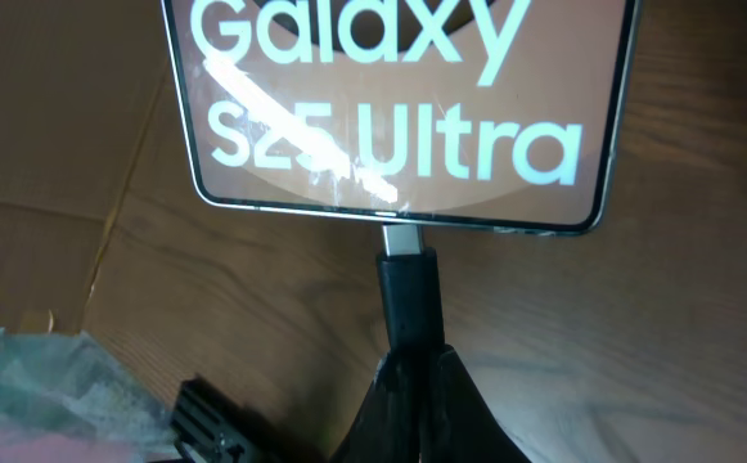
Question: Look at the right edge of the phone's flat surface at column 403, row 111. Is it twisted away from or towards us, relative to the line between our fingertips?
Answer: Towards us

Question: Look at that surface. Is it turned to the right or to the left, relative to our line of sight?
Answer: To the left

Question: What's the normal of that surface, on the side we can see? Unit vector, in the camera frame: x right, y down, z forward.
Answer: (-0.25, 0.31, -0.92)

